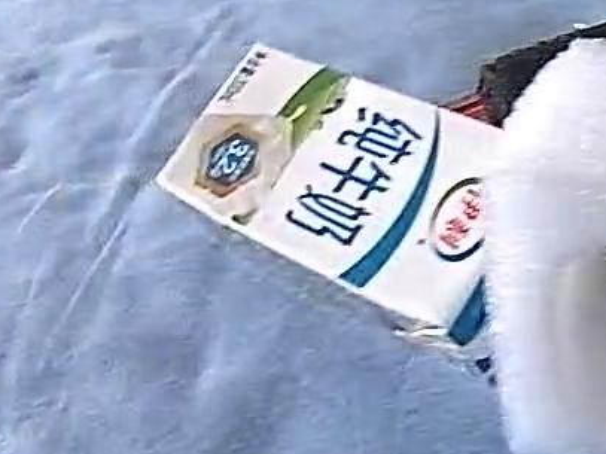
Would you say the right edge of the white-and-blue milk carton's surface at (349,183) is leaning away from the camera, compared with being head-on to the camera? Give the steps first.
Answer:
Normal (right, down, forward): [-0.48, -0.47, -0.74]
Result: no
